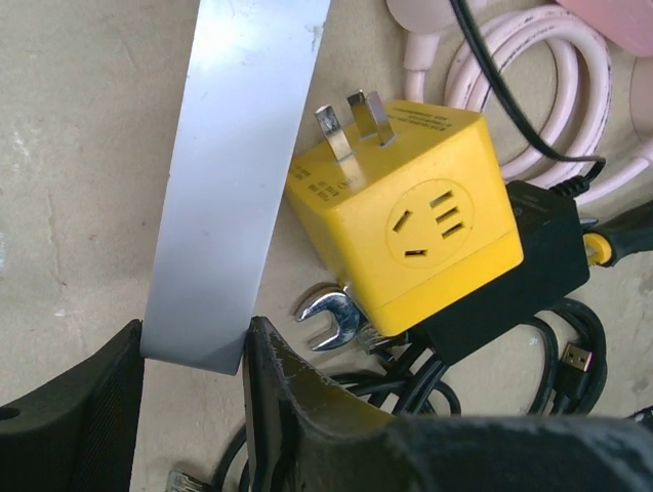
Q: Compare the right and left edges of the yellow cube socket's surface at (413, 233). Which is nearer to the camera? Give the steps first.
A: Normal (right, down, forward): x=0.33, y=0.37, z=-0.87
Result: Left
